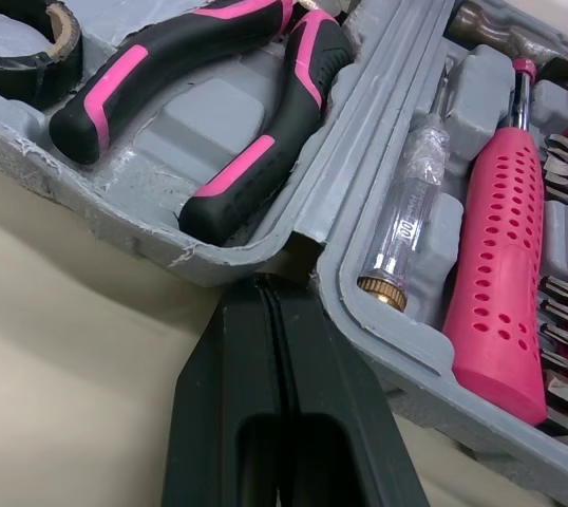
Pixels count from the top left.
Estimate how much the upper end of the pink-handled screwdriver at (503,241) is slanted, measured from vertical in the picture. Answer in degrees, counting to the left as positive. -6
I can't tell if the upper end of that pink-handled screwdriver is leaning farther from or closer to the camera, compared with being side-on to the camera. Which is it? farther
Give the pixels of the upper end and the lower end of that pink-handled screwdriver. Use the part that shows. (520,59) and (486,414)
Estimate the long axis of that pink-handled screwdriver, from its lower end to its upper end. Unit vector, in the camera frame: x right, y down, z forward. [0.36, -0.71, 0.60]
